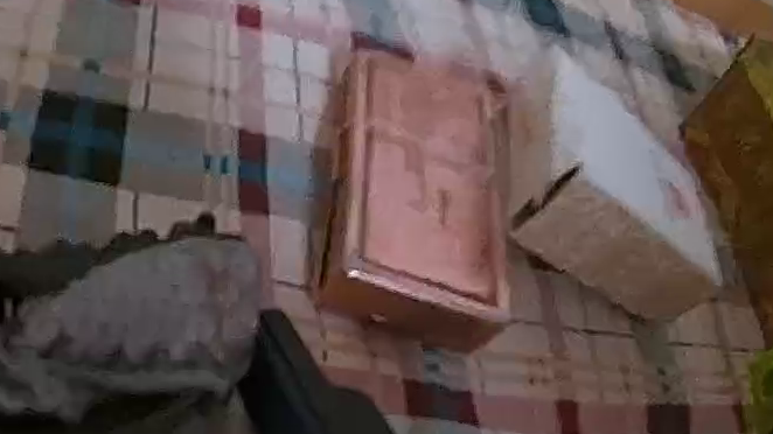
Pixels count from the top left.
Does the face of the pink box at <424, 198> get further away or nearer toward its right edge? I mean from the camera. Further away.
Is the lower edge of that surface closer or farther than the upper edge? Closer.
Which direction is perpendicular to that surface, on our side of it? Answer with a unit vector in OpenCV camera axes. [0.43, -0.57, -0.71]
